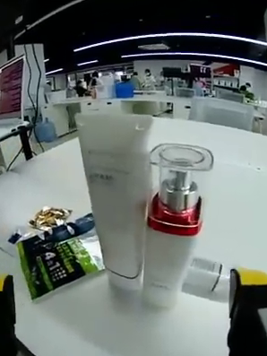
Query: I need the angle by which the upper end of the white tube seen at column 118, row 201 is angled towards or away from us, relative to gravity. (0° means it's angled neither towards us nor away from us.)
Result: 5 deg away from us.
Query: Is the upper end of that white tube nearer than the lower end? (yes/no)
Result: Yes.
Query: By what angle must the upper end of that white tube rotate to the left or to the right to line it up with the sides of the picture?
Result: Turn it 4 deg to the right.
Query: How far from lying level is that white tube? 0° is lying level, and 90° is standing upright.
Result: 85 deg.
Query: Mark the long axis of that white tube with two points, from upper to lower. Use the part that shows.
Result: column 113, row 111 and column 124, row 290
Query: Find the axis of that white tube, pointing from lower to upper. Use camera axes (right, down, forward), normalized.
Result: x=-0.02, y=-0.92, z=-0.39
